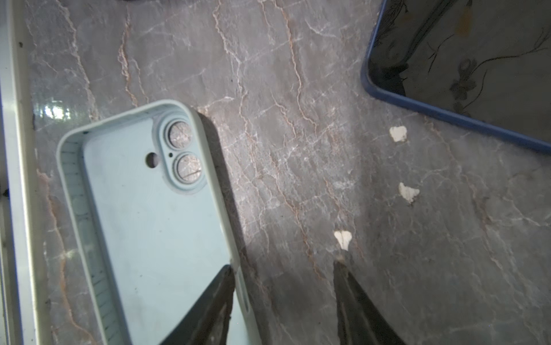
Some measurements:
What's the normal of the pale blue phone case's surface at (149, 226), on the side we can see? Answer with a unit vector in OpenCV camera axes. (-0.07, 0.02, -1.00)
